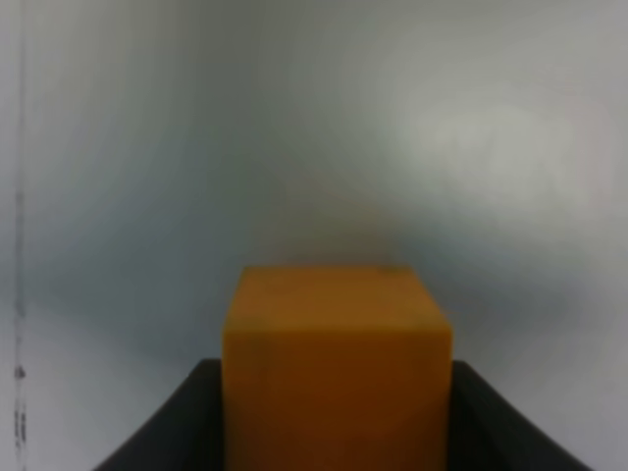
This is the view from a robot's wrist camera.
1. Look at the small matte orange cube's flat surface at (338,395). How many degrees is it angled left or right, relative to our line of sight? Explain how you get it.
Normal (right, down, forward): x=0.04, y=0.16, z=-0.99
Result: 5 degrees right
